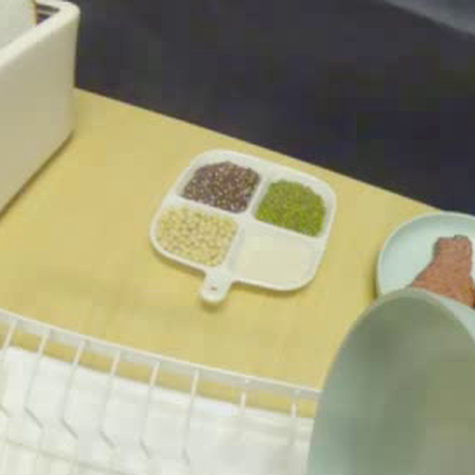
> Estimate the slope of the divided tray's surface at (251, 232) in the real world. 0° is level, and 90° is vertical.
4°
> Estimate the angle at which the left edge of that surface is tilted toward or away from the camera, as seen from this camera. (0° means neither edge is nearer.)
toward by 9°
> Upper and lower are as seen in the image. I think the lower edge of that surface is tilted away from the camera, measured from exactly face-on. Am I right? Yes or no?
no
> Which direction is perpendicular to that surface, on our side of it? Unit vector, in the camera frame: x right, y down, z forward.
[0.09, -0.68, -0.72]
